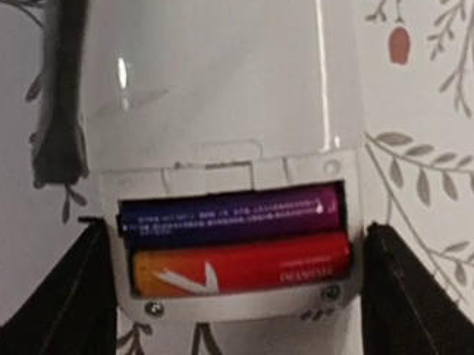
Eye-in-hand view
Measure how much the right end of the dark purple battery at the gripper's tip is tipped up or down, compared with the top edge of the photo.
Up by 5 deg.
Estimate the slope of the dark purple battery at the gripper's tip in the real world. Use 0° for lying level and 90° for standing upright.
1 deg.
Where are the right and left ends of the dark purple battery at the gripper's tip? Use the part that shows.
<343, 206> and <118, 226>
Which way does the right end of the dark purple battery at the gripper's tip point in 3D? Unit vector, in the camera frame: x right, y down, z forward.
x=1.00, y=-0.10, z=0.01
